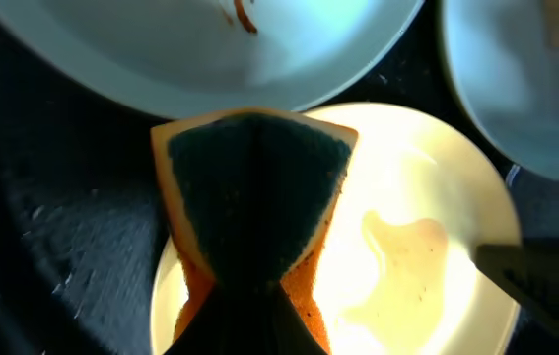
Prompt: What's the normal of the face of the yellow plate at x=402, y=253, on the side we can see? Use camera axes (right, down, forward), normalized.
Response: x=0.25, y=0.14, z=-0.96

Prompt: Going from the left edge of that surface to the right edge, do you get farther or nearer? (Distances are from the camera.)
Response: Farther

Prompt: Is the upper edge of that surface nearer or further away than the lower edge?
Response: Nearer

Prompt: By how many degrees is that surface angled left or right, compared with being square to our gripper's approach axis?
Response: Right by 9 deg

